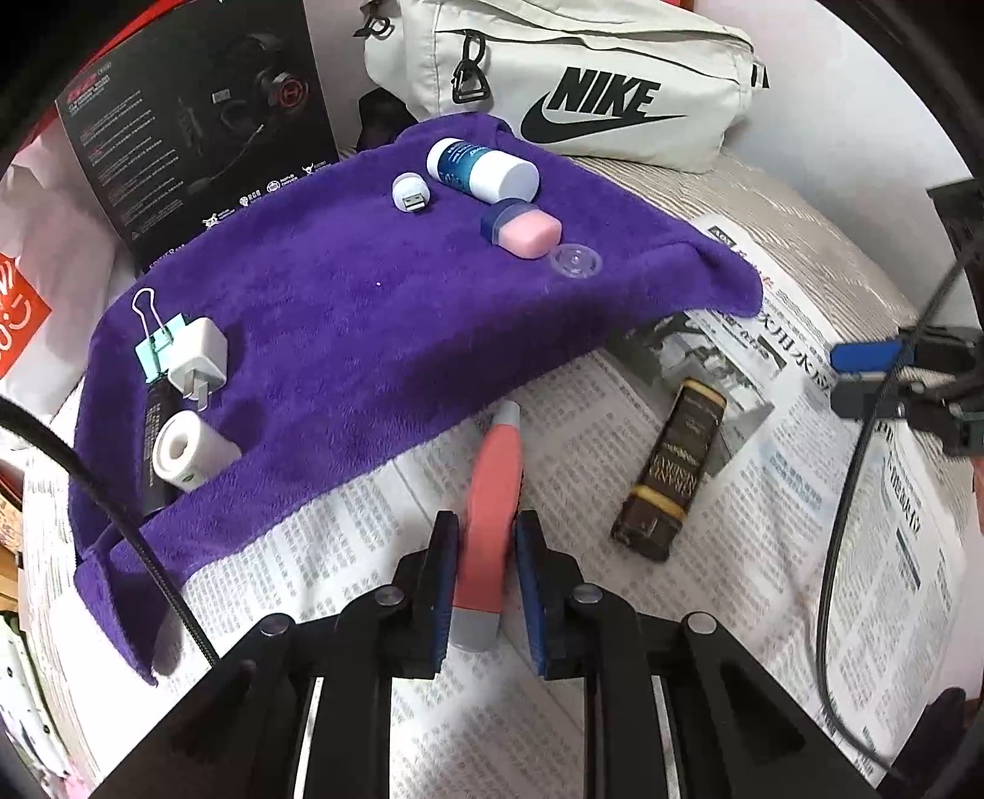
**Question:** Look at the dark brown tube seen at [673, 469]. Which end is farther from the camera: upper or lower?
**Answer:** upper

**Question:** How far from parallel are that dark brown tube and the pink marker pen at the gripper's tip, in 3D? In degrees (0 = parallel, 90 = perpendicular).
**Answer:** 27 deg

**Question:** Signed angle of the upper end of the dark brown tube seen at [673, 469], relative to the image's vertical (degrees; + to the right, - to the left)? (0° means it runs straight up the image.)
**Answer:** 24

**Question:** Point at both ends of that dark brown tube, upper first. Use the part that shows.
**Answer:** [708, 384] and [632, 552]

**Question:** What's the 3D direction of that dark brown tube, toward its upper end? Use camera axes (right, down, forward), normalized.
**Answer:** [0.58, -0.70, 0.42]

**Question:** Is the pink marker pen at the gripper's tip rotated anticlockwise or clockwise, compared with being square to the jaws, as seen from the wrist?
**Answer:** clockwise

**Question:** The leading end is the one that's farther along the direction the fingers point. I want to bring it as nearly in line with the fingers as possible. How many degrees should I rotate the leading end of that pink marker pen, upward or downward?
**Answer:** turn it 46 deg down

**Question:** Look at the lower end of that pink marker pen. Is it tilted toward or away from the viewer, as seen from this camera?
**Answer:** toward

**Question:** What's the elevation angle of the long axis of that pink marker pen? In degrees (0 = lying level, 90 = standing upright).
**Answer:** 2 deg

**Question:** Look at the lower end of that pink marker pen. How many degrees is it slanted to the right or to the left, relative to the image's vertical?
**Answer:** 9 deg left

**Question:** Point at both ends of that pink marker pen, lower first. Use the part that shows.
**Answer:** [468, 651] and [508, 400]

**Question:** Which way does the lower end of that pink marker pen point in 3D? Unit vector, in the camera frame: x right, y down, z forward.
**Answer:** [-0.14, 0.83, -0.55]

